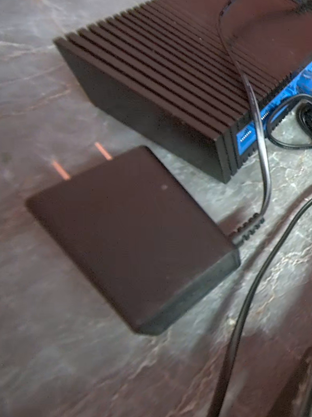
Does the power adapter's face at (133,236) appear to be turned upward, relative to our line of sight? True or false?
true
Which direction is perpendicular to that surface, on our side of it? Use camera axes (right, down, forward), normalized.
[-0.27, -0.41, -0.87]
